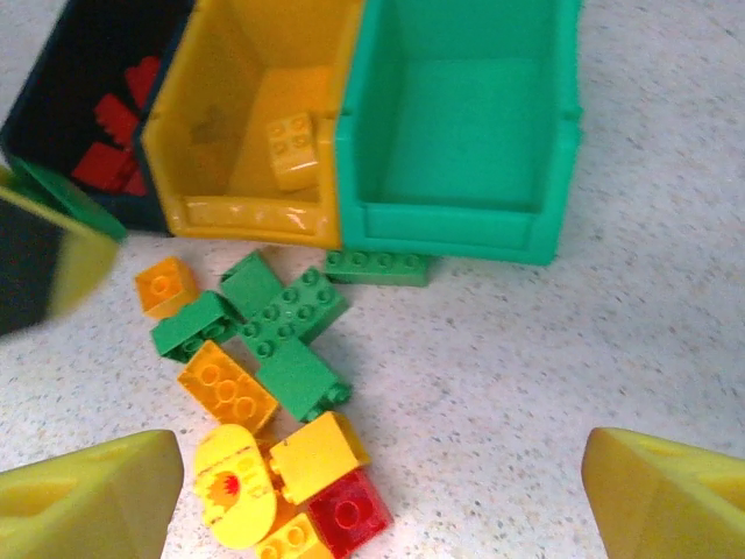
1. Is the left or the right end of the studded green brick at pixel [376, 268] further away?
left
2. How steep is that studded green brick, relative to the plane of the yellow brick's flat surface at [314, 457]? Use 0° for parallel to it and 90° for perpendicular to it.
1 degree
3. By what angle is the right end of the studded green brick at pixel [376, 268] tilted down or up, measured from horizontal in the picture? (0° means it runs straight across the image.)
3 degrees down
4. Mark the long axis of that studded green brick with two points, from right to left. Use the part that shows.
[428, 271] and [324, 265]
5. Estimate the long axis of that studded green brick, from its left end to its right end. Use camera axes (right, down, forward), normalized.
x=0.97, y=0.06, z=-0.23
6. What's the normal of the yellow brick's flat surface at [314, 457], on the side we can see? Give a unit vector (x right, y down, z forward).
x=-0.22, y=-0.36, z=-0.91
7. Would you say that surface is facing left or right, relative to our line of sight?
left
